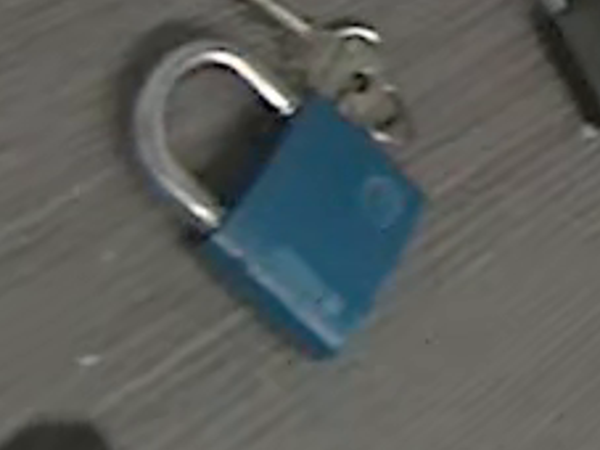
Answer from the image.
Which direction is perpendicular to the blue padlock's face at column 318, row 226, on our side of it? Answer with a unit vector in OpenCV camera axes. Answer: [0.44, -0.19, -0.88]
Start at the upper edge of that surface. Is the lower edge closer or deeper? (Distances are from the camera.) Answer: Closer
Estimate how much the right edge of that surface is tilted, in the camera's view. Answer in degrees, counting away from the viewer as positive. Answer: 27
